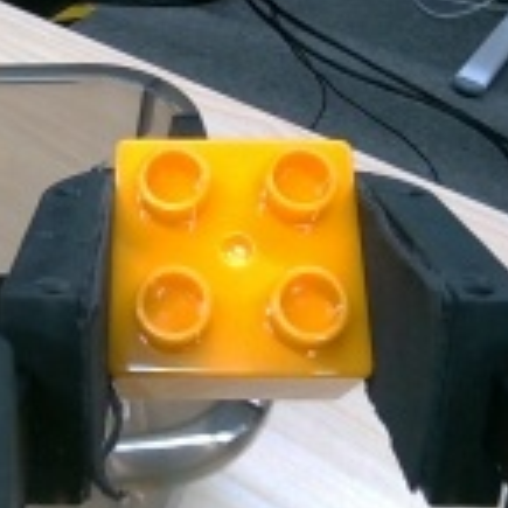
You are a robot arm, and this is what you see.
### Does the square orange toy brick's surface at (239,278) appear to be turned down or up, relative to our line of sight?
up

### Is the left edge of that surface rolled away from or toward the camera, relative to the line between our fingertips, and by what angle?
0 degrees

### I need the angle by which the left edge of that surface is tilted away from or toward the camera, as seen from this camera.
6 degrees toward

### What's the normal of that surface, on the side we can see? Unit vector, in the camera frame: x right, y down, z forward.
[0.11, -0.36, -0.92]

